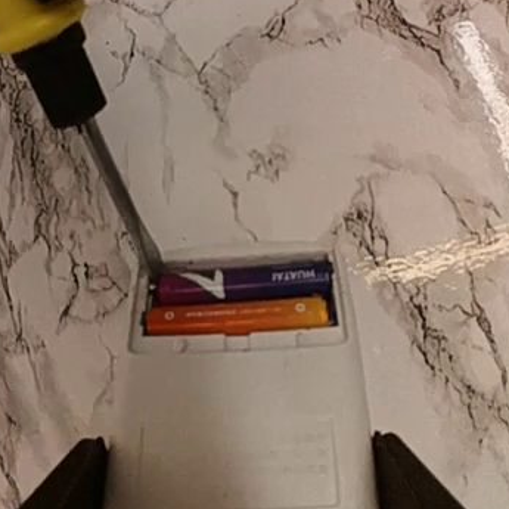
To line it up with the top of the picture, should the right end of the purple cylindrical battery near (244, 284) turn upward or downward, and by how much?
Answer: Turn it 4° downward.
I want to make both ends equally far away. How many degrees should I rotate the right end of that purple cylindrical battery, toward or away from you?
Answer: Turn it 4° away from me.
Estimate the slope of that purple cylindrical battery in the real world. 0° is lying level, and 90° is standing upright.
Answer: 12°.
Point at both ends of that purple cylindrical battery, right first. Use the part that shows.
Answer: (331, 277) and (156, 289)
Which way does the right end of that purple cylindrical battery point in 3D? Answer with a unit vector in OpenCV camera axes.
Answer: [1.00, -0.07, -0.04]
